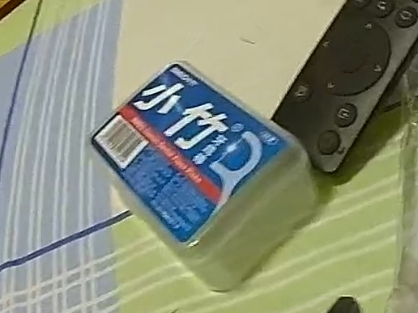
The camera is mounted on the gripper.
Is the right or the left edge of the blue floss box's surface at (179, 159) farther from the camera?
Left

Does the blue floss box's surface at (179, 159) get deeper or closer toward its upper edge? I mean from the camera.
Deeper

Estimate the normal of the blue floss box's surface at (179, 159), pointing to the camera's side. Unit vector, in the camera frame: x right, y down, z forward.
(-0.40, -0.58, -0.71)

